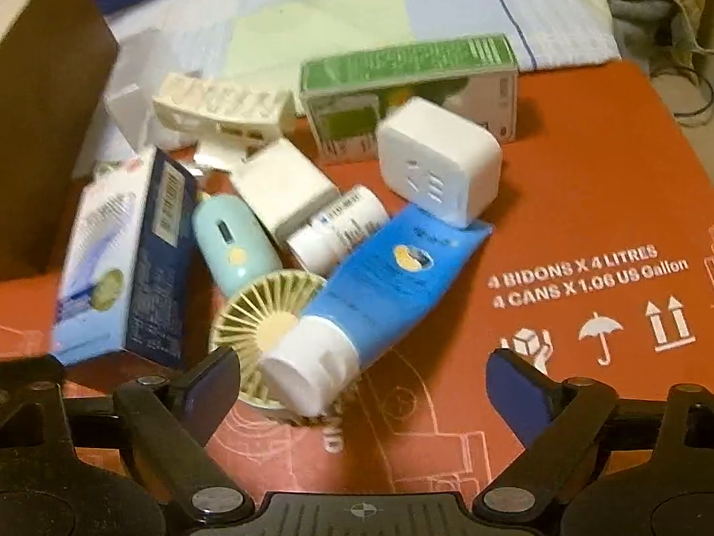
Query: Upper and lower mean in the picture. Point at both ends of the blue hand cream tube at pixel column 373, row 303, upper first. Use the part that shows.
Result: column 466, row 203 and column 277, row 401
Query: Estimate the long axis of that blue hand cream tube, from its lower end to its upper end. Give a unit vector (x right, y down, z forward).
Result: (0.58, -0.54, 0.62)
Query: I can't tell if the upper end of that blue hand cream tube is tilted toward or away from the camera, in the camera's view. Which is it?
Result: Away.
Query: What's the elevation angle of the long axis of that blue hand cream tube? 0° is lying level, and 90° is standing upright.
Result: 23°.
